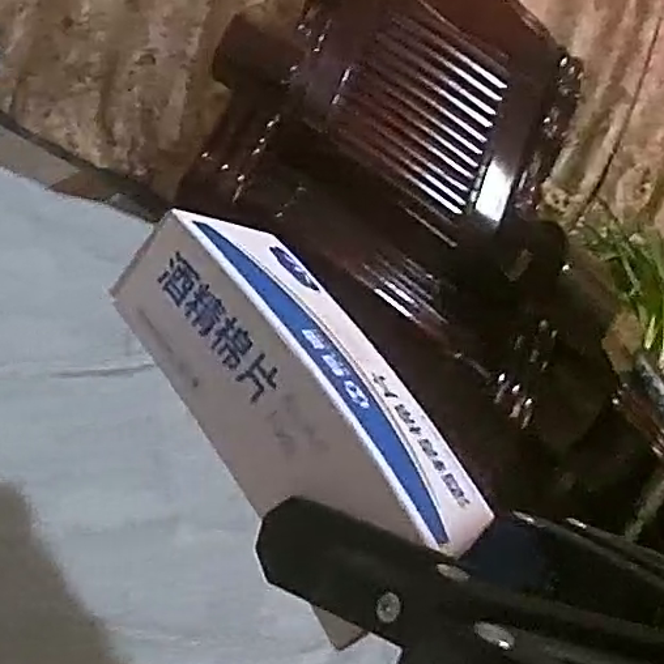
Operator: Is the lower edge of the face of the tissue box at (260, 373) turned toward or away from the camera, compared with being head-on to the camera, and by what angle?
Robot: toward the camera by 5°
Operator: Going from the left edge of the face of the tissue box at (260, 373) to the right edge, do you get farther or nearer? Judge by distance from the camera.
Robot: nearer
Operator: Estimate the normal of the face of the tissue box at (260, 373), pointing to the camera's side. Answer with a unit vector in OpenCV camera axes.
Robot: [-0.27, -0.12, -0.96]
